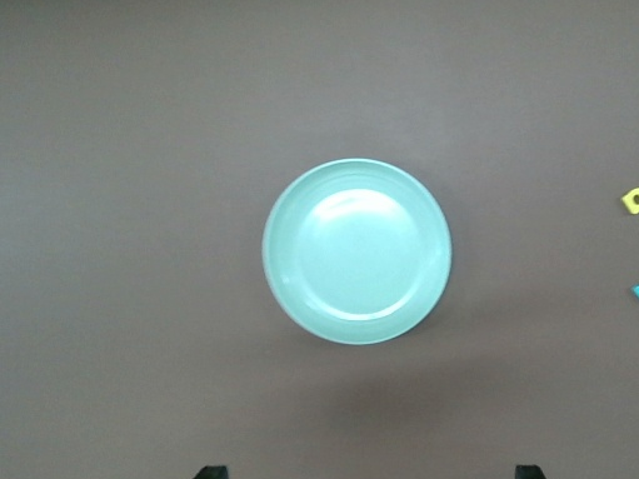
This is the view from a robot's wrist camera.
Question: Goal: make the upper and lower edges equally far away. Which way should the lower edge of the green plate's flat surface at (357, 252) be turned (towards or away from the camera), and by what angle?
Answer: turn it towards the camera by 4 degrees

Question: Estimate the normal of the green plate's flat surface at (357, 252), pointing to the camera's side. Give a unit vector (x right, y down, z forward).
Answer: (-0.14, 0.04, -0.99)

